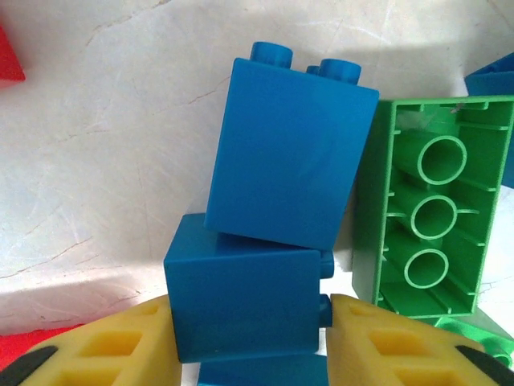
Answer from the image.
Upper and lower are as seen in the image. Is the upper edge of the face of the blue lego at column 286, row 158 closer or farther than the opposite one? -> Closer
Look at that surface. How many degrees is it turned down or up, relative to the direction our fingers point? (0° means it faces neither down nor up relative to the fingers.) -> 9° up
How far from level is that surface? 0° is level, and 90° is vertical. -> 0°
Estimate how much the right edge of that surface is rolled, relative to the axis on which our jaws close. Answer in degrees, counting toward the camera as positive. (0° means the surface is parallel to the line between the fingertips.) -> -2
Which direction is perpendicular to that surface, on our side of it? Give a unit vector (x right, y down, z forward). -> x=0.05, y=0.29, z=-0.95
